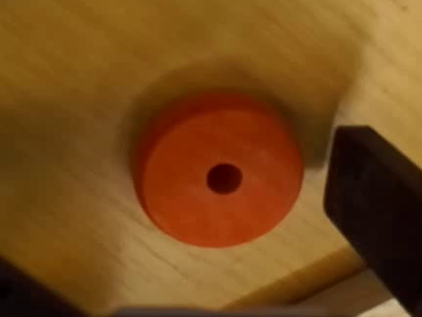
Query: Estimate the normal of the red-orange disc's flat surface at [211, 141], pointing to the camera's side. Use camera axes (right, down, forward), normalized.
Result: [0.22, 0.46, -0.86]
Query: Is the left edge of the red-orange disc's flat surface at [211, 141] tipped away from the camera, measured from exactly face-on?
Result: no
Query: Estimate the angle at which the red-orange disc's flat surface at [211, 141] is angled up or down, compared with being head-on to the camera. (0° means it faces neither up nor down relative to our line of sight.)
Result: down by 27°
